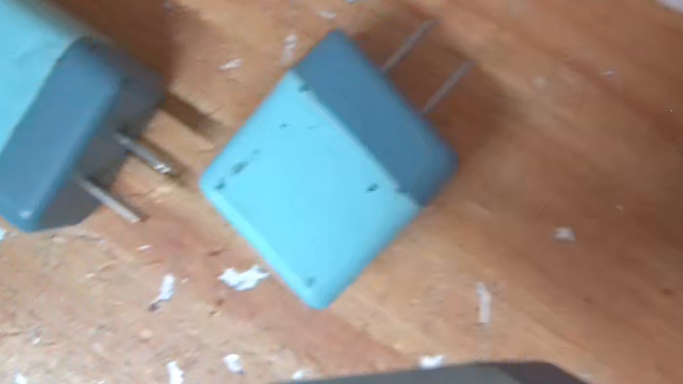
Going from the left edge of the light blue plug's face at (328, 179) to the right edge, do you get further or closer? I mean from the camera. closer
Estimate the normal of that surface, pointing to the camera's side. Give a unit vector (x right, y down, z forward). [-0.16, 0.07, -0.98]
